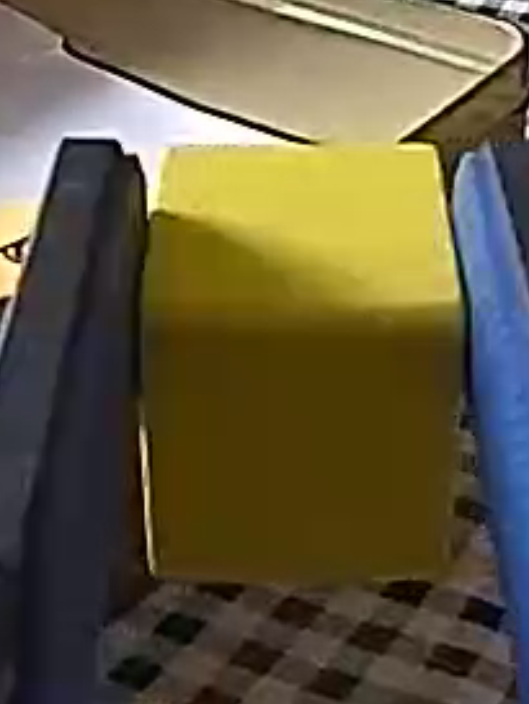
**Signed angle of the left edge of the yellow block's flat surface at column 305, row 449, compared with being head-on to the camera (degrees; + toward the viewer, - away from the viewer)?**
-4

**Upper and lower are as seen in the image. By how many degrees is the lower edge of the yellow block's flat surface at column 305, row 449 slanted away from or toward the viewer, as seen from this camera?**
Away by 45°.

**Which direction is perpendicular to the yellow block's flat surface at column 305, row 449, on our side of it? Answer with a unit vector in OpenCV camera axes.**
[-0.07, 0.67, -0.74]

